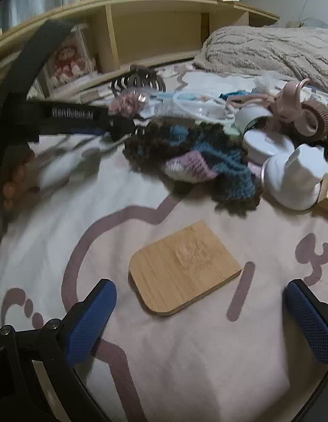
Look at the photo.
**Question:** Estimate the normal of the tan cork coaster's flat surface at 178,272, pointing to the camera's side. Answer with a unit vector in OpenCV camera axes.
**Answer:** [-0.15, -0.66, -0.74]

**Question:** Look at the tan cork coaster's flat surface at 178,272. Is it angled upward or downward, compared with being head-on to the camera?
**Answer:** upward

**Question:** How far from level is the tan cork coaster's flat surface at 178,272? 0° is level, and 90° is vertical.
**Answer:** 2°

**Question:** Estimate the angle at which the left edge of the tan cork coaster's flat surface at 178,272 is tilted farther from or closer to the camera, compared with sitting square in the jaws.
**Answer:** 0°

